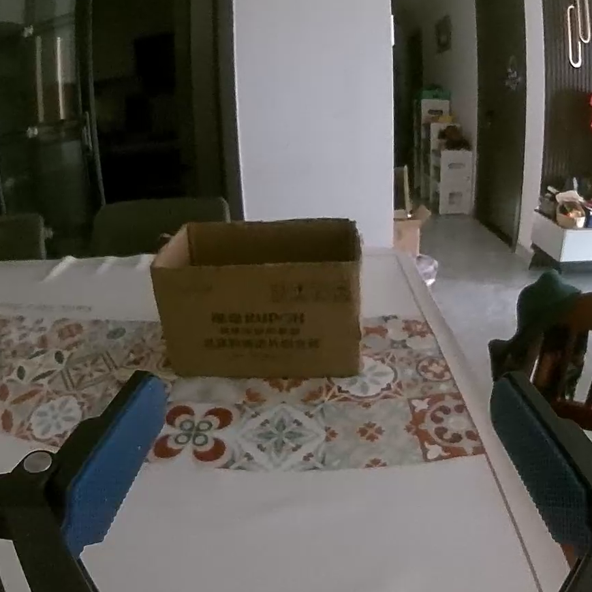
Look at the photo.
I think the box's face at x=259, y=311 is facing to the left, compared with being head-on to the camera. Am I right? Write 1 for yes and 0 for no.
1

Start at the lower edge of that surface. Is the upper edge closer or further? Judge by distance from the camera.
closer

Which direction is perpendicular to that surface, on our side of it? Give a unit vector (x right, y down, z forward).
[-0.07, 0.49, -0.87]

